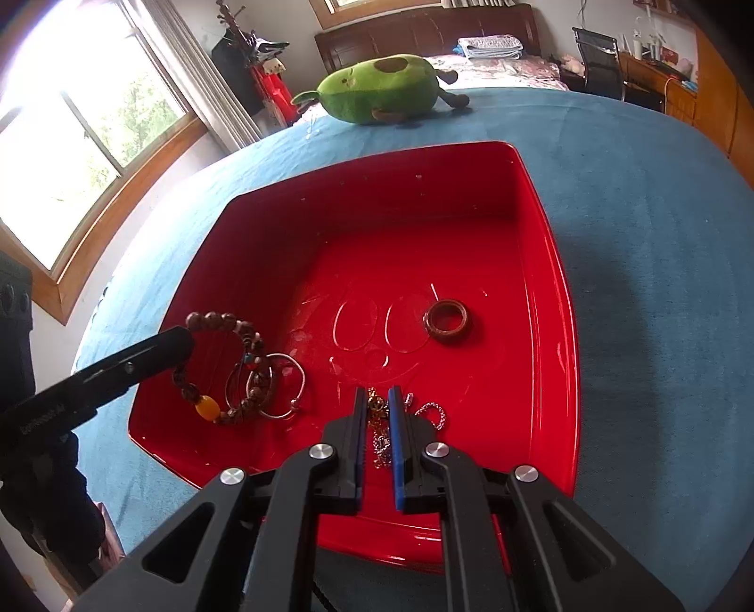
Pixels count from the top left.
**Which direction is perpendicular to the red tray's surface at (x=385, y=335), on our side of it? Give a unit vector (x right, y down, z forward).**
x=-0.30, y=-0.52, z=-0.80

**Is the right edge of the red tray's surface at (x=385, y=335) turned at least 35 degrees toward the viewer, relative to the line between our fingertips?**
No

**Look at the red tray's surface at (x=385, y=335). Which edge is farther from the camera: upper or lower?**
Upper

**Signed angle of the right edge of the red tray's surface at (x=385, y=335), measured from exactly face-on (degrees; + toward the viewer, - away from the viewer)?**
18

